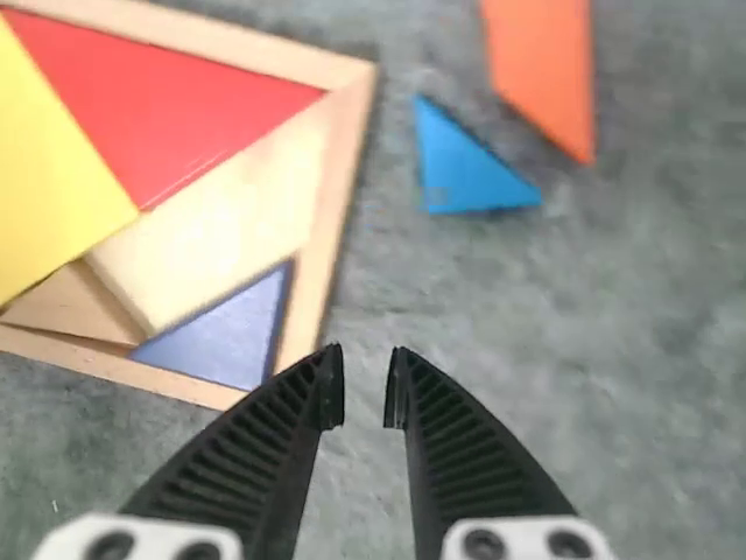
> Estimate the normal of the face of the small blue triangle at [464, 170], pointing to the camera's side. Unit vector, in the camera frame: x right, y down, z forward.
(-0.09, 0.28, -0.96)
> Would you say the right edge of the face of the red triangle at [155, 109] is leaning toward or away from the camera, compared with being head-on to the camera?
Toward
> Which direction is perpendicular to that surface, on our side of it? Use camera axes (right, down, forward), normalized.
(-0.11, 0.21, -0.97)
